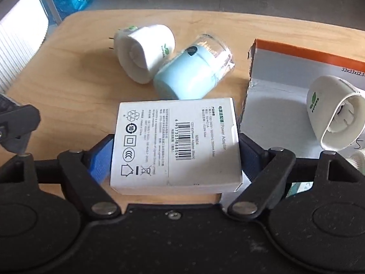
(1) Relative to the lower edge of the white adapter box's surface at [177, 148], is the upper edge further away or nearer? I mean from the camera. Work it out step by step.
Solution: Normal (right, down, forward): (-0.05, -0.44, -0.90)
Result: Further away.
